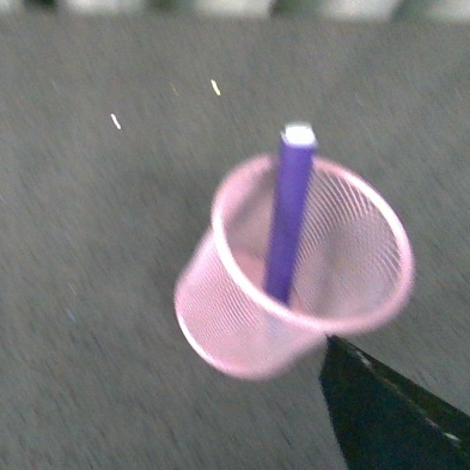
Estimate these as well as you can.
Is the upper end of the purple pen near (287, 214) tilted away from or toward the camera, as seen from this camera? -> toward
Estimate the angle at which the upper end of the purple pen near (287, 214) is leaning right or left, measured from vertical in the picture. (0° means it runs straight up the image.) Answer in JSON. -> {"direction": "right", "degrees": 8}
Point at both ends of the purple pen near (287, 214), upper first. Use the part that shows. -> (300, 122) and (275, 301)
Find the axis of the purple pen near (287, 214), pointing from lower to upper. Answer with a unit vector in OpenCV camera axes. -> x=0.06, y=-0.88, z=-0.48
